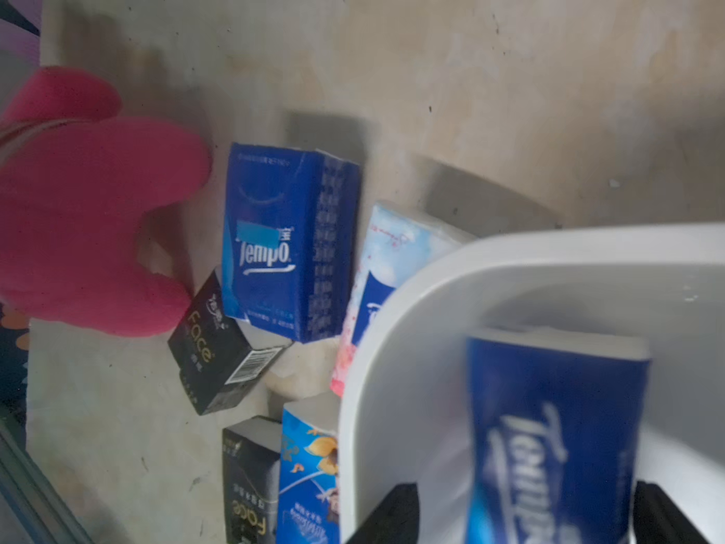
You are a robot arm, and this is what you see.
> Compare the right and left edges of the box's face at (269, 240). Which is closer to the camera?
right
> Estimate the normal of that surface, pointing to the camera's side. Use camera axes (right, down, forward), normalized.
[-0.69, 0.01, -0.73]
